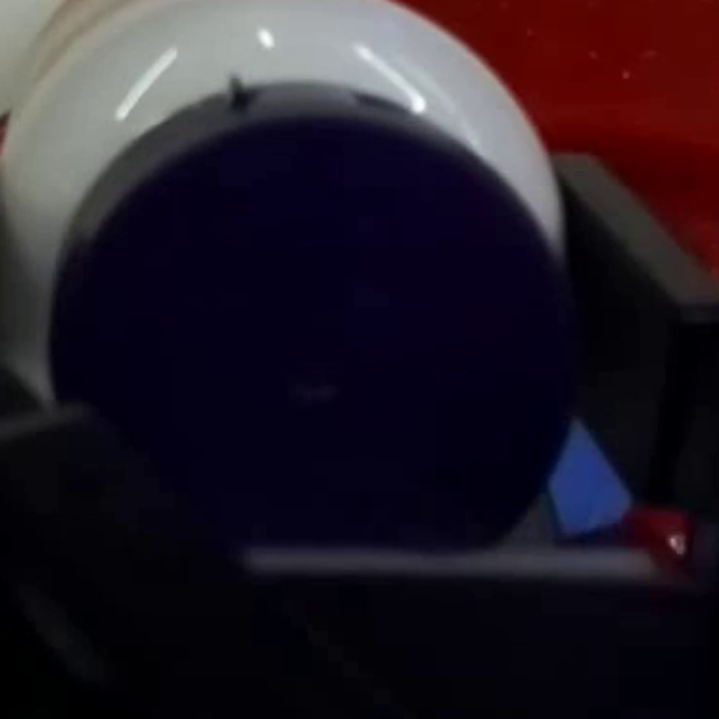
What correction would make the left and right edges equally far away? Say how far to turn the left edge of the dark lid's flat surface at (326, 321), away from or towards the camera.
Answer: Turn it away from the camera by 10°
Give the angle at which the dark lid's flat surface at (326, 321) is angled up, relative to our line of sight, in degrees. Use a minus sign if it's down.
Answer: -16
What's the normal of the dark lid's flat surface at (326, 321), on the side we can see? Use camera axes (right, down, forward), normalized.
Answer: (0.19, 0.29, -0.94)
